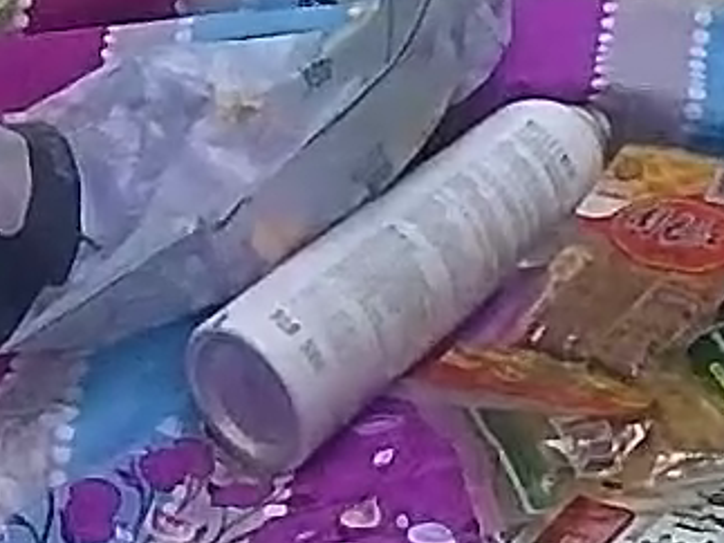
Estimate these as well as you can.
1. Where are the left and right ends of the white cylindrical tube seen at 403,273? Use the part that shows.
218,435 and 596,118
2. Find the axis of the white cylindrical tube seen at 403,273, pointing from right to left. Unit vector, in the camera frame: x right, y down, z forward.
[-0.62, 0.48, -0.62]
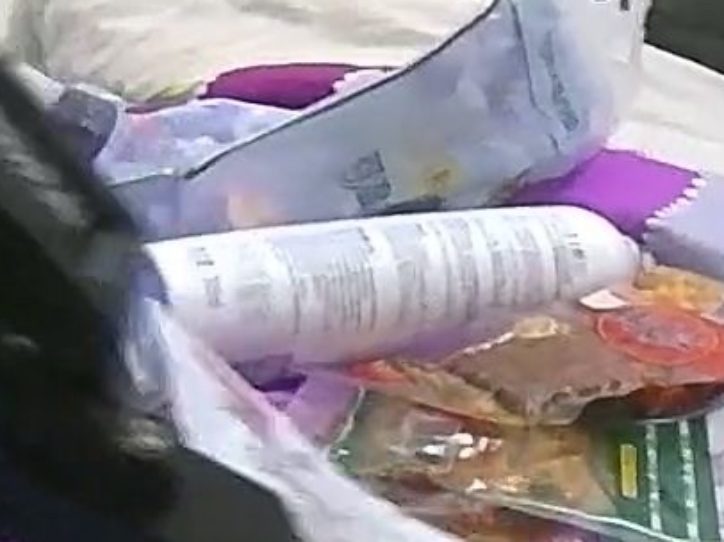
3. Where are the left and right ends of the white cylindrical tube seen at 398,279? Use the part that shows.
159,330 and 641,245
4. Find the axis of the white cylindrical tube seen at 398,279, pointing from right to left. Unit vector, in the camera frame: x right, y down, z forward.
[-0.85, 0.13, -0.50]
